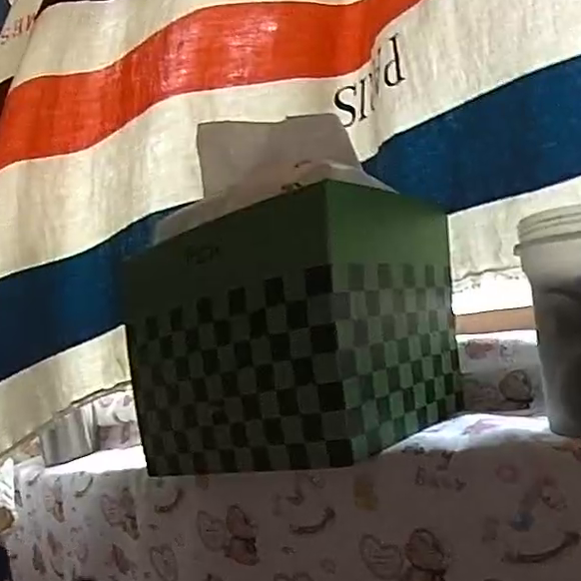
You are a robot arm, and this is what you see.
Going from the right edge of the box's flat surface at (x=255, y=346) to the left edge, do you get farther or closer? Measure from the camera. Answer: Farther
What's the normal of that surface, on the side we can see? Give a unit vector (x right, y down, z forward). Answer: (-0.64, 0.03, -0.77)
